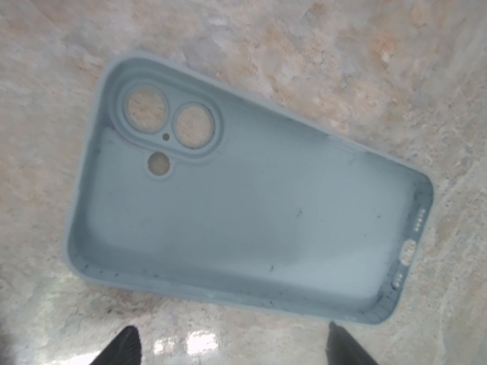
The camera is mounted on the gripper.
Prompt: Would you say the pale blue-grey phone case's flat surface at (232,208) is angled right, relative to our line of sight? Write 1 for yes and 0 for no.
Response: 1

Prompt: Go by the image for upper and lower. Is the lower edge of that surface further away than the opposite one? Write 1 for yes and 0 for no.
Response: 1

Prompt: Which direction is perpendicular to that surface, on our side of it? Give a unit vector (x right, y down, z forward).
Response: x=0.29, y=0.14, z=-0.95

